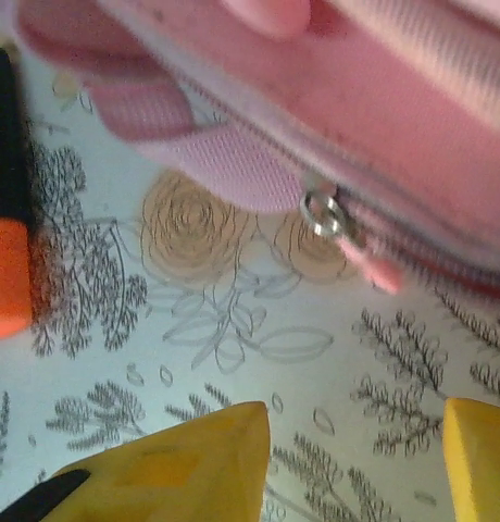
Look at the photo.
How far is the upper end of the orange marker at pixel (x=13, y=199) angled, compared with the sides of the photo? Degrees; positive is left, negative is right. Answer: 1
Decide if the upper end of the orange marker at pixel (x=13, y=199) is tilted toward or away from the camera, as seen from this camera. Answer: Away from the camera.
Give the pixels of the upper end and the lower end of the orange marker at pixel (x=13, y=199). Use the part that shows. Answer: (x=9, y=51) and (x=16, y=336)
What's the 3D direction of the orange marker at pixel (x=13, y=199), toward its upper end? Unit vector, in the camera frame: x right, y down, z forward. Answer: [-0.19, -0.91, 0.38]
